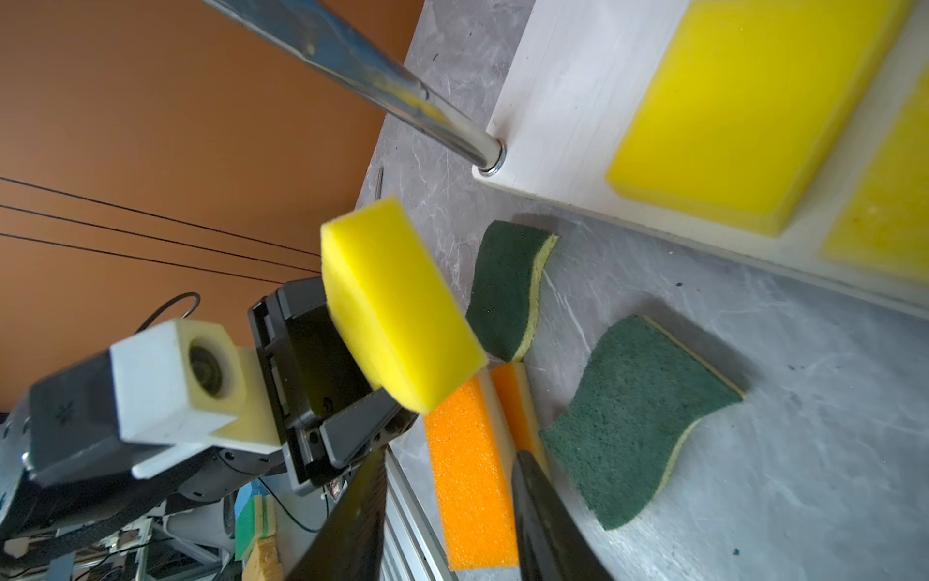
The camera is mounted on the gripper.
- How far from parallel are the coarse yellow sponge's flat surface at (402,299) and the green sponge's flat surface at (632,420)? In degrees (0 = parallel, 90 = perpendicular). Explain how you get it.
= Normal (right, down, forward): [0.38, -0.23, -0.89]
Other normal: [-0.72, -0.17, -0.67]
Result: 68°
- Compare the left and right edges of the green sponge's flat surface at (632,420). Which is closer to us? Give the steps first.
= Normal (right, down, forward): [-0.72, -0.17, -0.67]
Result: the right edge
